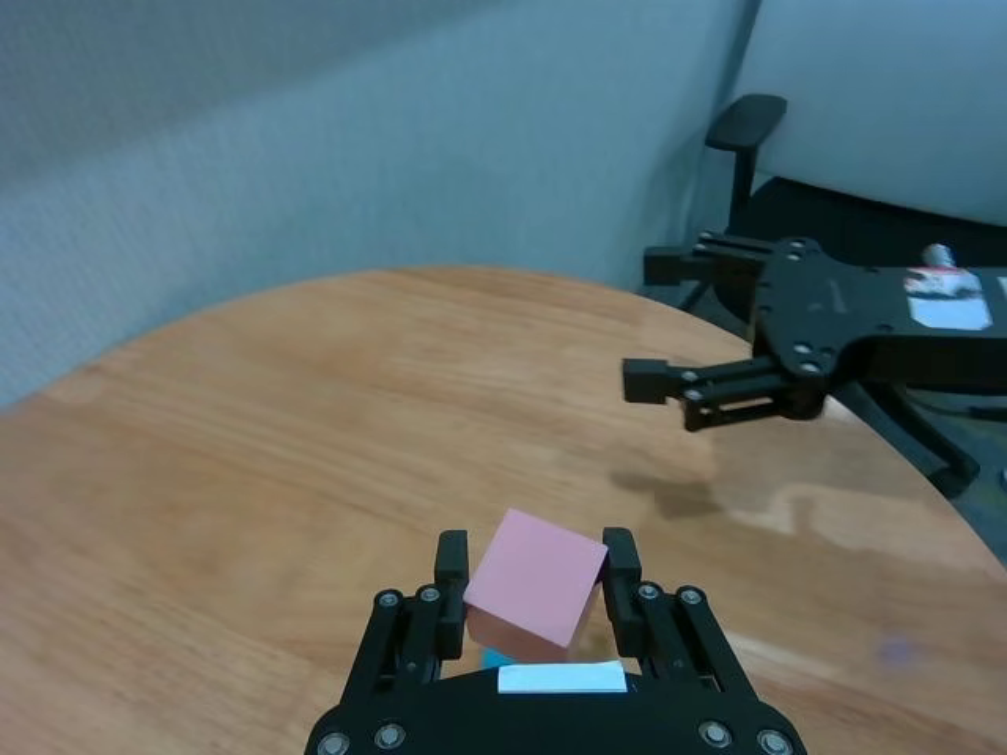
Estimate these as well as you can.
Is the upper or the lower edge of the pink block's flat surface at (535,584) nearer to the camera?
lower
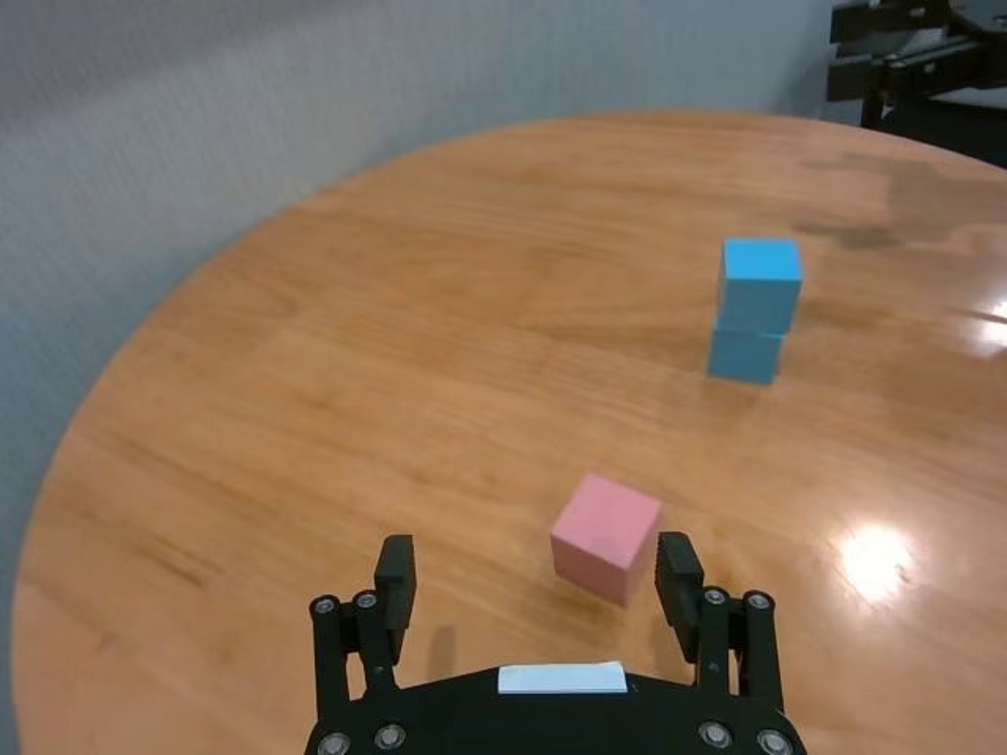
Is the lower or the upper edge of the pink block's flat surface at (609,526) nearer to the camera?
lower
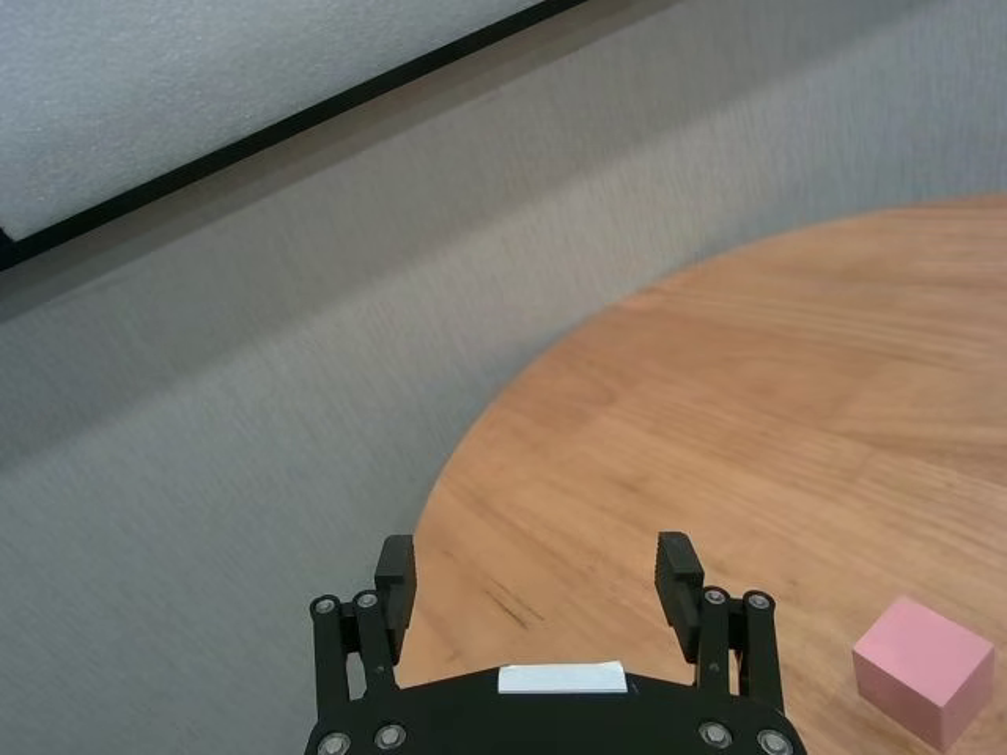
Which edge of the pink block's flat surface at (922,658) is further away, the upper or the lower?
upper
